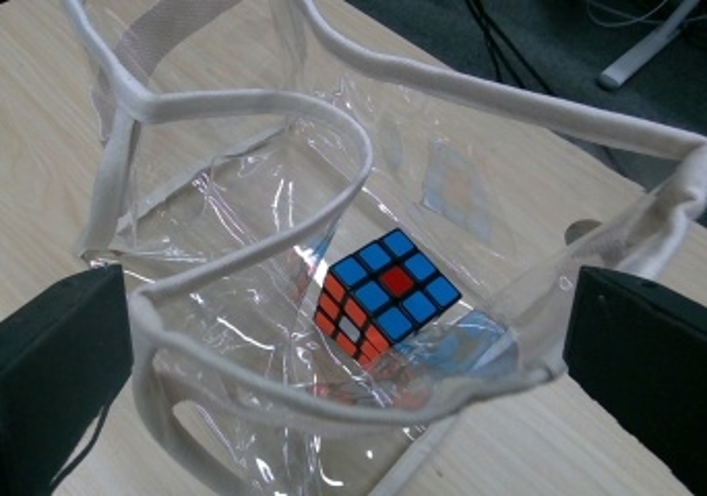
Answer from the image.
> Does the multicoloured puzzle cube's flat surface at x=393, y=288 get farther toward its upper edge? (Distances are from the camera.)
Yes.
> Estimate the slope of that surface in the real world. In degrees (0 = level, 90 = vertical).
1°.
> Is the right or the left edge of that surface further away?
Right.
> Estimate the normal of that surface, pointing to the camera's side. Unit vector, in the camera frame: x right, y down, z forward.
(0.17, -0.49, -0.86)
